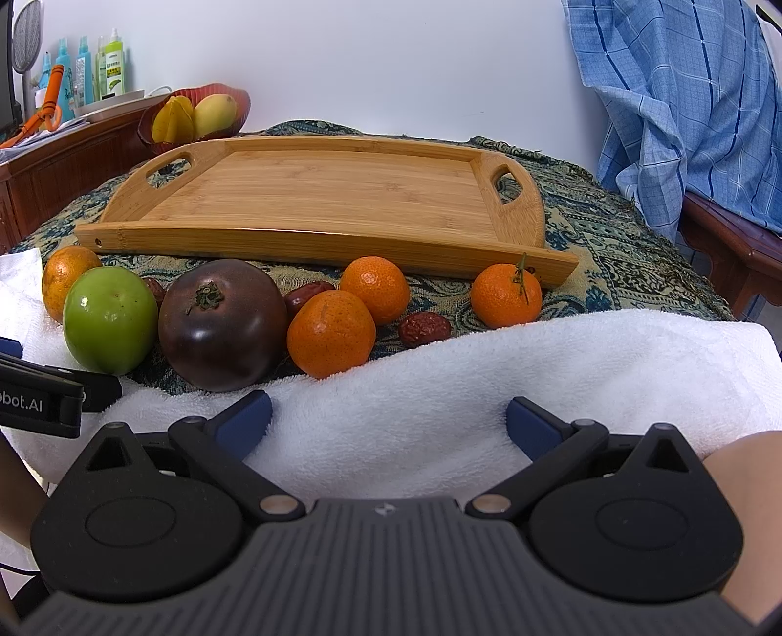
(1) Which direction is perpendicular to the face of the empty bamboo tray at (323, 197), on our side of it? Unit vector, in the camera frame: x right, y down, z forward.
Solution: x=0.06, y=-0.76, z=-0.64
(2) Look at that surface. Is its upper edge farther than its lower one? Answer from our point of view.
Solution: Yep
